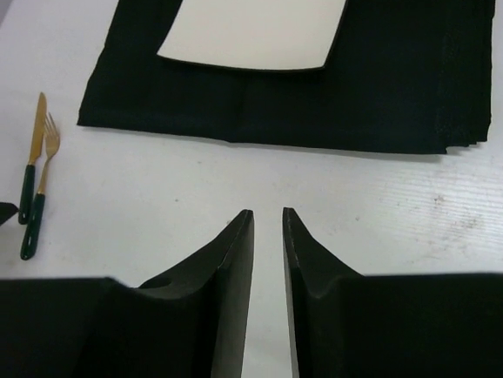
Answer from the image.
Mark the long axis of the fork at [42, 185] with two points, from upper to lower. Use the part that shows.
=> [58, 115] and [26, 260]
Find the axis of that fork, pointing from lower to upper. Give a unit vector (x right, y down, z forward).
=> [0.02, -0.96, 0.27]
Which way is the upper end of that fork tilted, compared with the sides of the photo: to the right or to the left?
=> To the right
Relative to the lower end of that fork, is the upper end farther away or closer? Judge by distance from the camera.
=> Farther away
